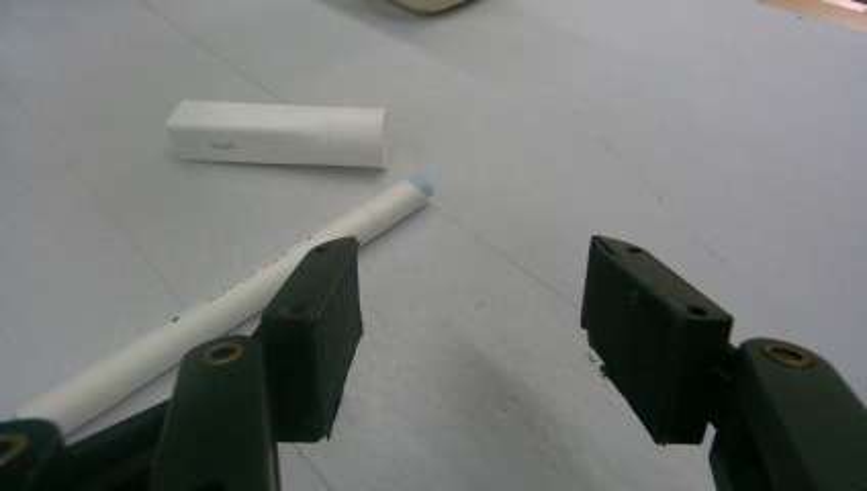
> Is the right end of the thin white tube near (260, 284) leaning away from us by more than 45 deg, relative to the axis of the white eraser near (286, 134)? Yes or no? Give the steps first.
Ends: right (425, 178); left (30, 431)
Axis, left to right (right, down, forward): [0.75, -0.54, 0.39]
Other ends: right (390, 138); left (167, 131)
Other axis, left to right: [1.00, 0.05, -0.05]
Result: No.
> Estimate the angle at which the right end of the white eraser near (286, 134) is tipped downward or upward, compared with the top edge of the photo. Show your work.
Ends: right (390, 138); left (167, 131)
Result: 2 deg downward.
